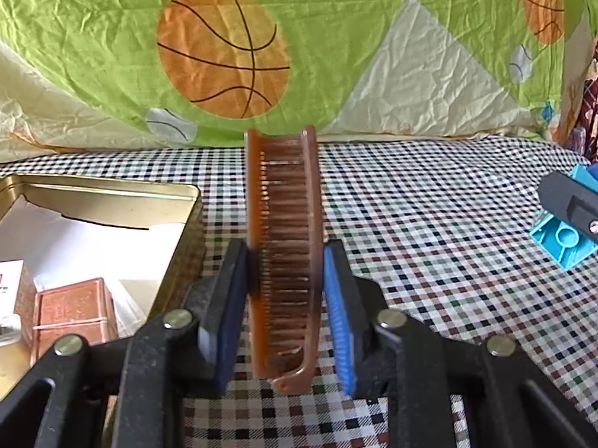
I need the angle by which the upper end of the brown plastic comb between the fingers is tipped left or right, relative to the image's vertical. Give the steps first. Ends: upper [280, 127]; lower [286, 393]
Result: left by 1°
